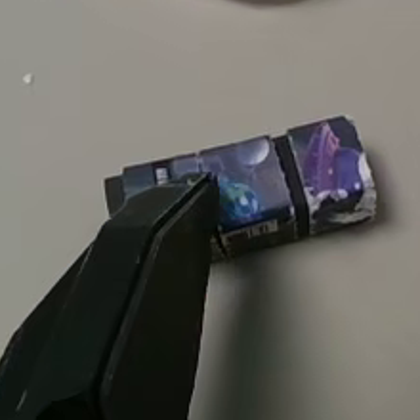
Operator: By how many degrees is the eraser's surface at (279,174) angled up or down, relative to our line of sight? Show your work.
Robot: Normal (right, down, forward): x=-0.12, y=-0.36, z=-0.93
Result: 24 deg up
